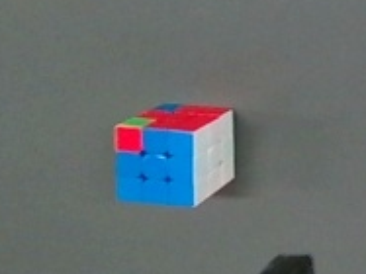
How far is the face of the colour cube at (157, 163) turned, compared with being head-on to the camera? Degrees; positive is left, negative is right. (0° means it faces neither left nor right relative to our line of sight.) 32
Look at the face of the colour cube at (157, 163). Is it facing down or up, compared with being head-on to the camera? down
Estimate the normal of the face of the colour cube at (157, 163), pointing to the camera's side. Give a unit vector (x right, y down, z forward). x=-0.50, y=0.25, z=-0.83
